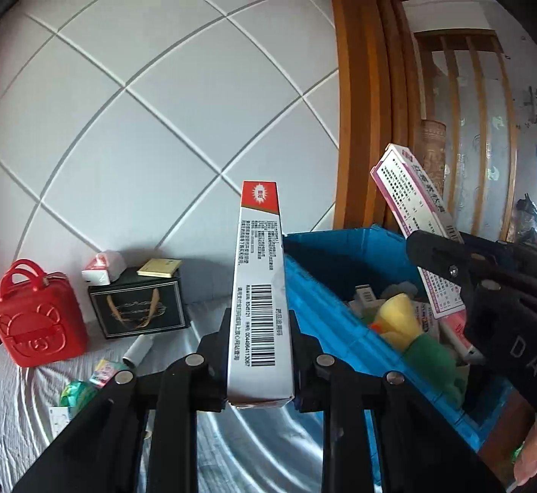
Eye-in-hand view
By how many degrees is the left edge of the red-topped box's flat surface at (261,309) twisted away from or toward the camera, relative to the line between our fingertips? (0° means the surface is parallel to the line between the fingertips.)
Toward by 1°
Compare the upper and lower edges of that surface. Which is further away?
Upper
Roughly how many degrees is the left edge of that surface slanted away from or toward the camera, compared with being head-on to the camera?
Toward by 3°
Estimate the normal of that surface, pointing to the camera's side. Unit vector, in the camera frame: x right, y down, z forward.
[0.06, -0.70, -0.71]
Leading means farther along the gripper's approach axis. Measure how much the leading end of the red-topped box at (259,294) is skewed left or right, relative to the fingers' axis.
Right by 1°
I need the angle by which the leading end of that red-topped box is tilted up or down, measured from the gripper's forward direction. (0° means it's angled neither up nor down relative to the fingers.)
Up by 33°
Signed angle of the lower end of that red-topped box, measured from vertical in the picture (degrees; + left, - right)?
0
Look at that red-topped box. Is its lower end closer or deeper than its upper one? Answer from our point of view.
Closer
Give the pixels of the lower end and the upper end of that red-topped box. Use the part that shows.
(259,407) and (259,180)
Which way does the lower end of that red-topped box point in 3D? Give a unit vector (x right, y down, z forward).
[0.03, 0.71, -0.70]
